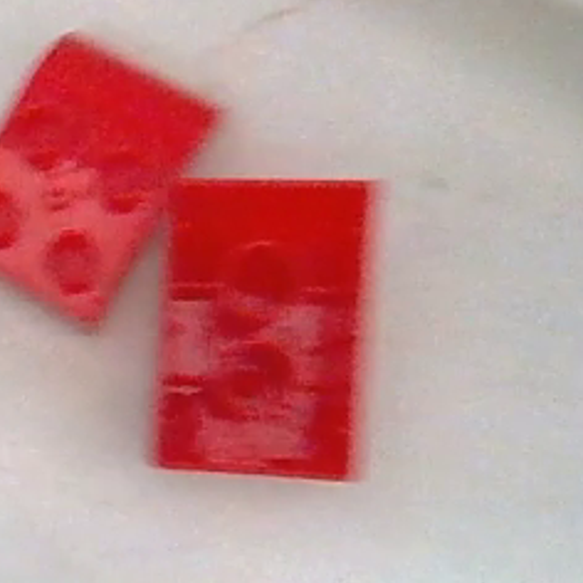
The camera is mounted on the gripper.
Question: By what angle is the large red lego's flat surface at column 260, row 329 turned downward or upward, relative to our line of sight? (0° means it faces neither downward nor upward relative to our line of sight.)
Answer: 7° up

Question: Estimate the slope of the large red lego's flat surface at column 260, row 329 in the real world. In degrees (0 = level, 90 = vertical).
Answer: 3°

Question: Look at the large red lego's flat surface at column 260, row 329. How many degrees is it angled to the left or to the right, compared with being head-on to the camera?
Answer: 5° right

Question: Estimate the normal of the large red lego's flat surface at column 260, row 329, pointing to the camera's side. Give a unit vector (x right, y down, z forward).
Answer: x=0.11, y=-0.15, z=-0.98

